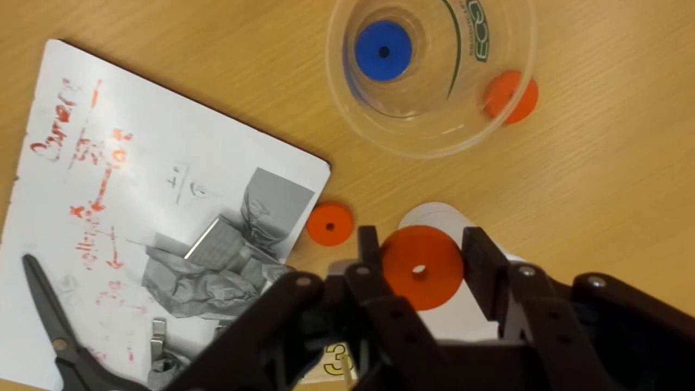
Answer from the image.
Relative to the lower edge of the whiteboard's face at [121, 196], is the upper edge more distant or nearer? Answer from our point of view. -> Nearer.
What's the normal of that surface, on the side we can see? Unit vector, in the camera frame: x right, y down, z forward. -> x=0.06, y=0.35, z=-0.94
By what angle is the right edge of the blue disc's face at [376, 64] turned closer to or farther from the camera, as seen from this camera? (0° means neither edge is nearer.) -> Farther from the camera by 6 degrees.
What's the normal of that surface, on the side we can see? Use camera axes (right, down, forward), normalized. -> x=0.04, y=0.38, z=-0.92
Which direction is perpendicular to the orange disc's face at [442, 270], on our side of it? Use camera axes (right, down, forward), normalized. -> x=0.02, y=0.13, z=-0.99
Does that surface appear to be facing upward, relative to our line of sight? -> No.
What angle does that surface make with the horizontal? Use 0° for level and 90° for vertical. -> 15 degrees.
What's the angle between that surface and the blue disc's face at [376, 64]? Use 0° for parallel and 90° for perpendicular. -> 15 degrees.
